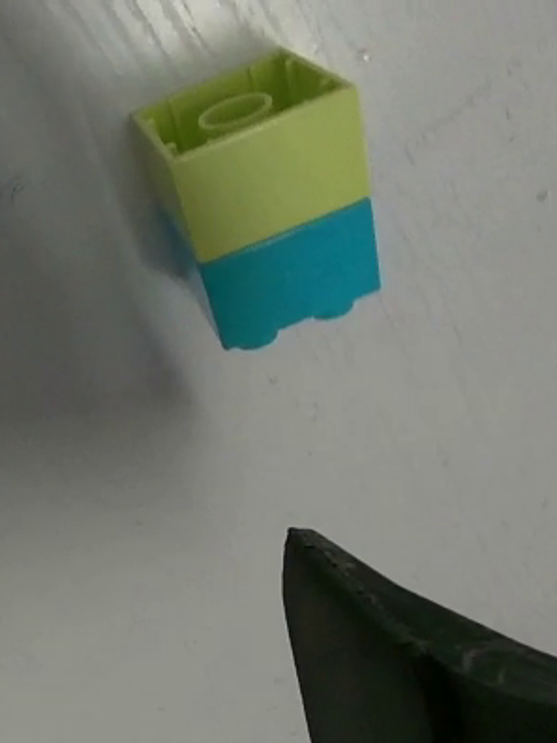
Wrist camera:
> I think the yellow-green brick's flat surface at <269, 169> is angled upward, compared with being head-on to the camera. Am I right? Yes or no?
no
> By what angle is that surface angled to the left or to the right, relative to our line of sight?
to the right by 21°
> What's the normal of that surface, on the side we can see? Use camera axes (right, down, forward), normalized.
(0.35, 0.51, -0.79)
